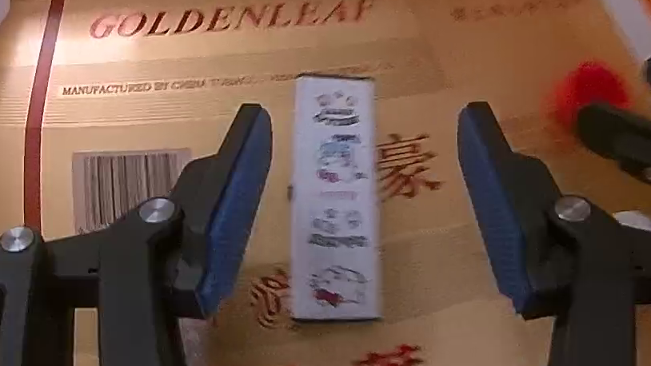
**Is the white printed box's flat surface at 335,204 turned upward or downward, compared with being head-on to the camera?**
upward

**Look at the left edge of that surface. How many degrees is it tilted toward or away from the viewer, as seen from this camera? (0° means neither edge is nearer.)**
7° toward the viewer

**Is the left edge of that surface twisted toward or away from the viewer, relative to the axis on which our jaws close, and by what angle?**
9° toward the viewer

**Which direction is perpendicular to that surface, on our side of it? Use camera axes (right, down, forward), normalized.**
(0.10, -0.24, -0.96)

